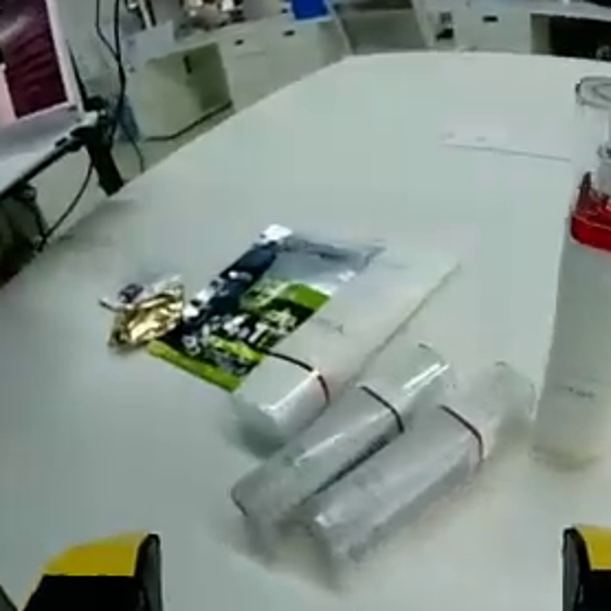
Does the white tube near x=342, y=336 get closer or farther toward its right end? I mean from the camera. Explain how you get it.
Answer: Ends: right x=437, y=242; left x=247, y=429
Axis, left to right (right, down, forward): (0.61, -0.51, 0.60)
Result: farther
